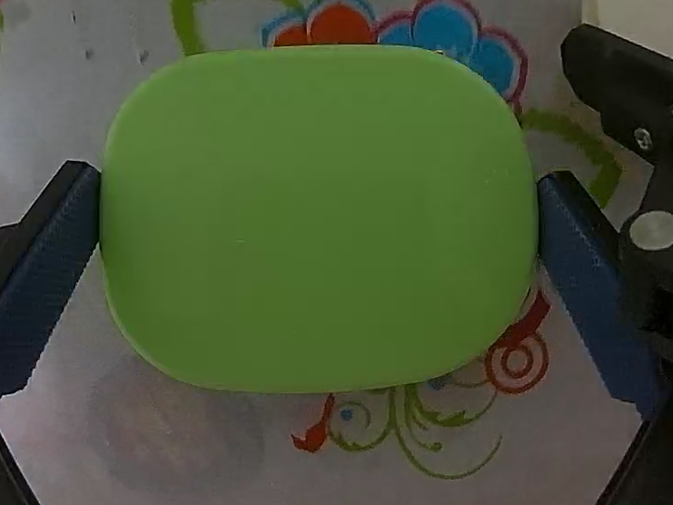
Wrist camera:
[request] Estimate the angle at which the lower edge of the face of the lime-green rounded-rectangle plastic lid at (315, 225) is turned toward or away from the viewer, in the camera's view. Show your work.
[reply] Normal (right, down, forward): (0.03, 0.07, -1.00)
Result: away from the viewer by 1 degree
